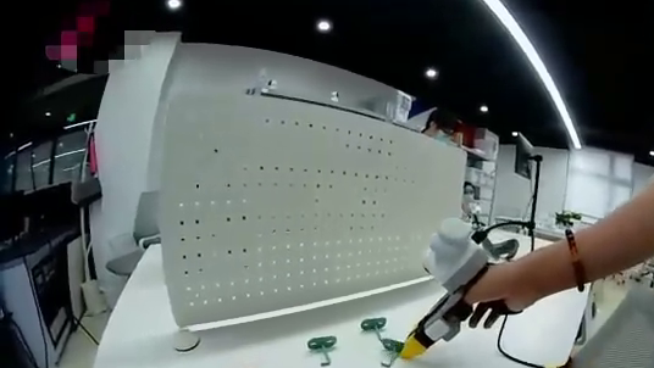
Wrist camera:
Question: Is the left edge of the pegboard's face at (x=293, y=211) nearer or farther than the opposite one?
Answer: nearer

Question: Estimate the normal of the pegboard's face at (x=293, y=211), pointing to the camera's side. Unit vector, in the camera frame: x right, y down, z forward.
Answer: [0.46, 0.04, -0.89]

